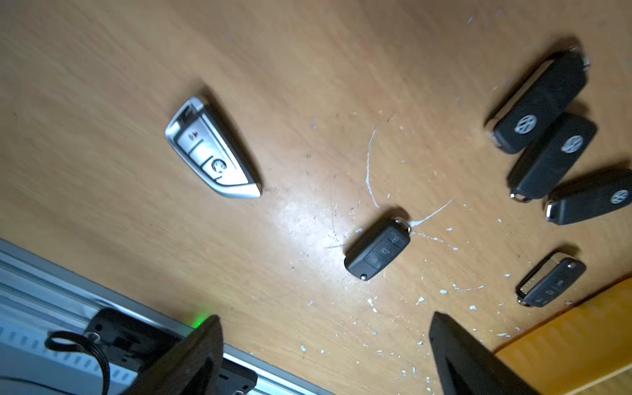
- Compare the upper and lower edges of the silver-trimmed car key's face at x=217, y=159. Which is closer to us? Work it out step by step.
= Normal (right, down, forward): (0.03, 0.46, -0.89)
Result: The upper edge.
